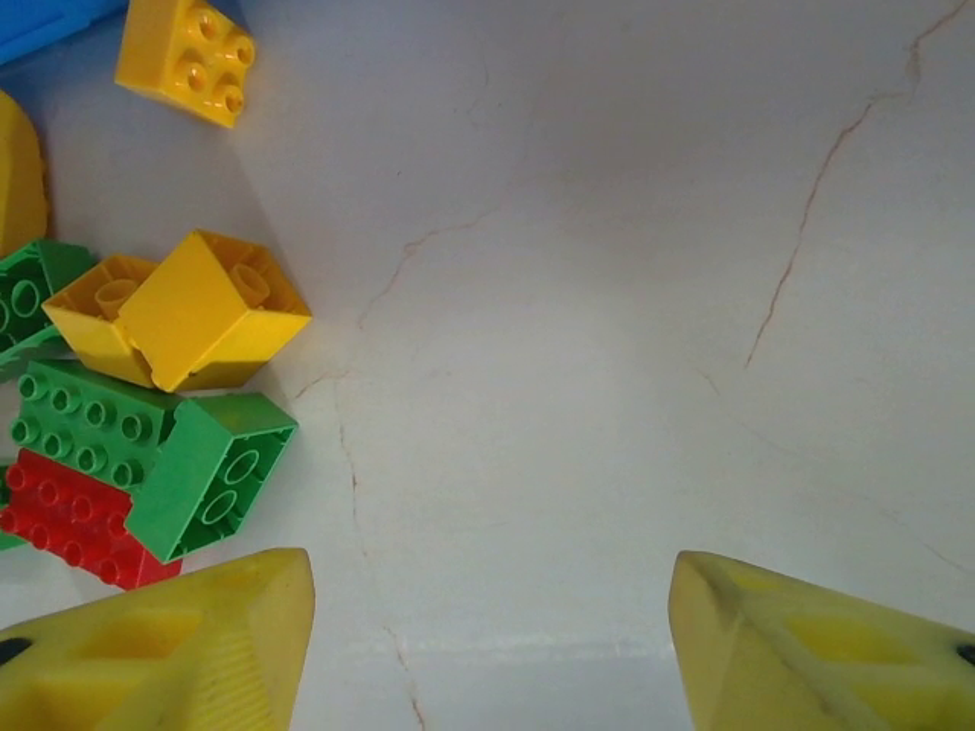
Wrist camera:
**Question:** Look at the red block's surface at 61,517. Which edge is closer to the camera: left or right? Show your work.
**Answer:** Normal (right, down, forward): [-0.26, -0.06, -0.96]
Result: right

